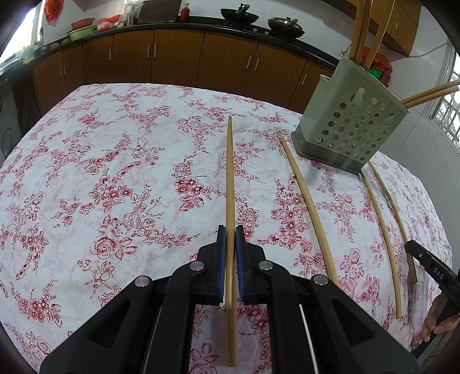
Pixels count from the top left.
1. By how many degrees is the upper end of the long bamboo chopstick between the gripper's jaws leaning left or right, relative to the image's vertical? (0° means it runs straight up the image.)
0°
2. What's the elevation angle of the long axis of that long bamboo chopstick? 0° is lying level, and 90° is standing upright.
0°
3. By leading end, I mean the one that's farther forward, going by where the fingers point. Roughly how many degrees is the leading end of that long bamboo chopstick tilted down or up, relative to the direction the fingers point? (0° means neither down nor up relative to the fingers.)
36° up
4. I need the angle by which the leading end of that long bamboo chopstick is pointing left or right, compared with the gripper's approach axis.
0°
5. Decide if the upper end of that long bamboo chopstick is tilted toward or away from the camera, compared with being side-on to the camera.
away
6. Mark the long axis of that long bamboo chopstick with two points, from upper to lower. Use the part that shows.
<229, 115> and <231, 367>
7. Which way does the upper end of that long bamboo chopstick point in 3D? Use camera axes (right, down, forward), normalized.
x=0.00, y=-0.78, z=0.62
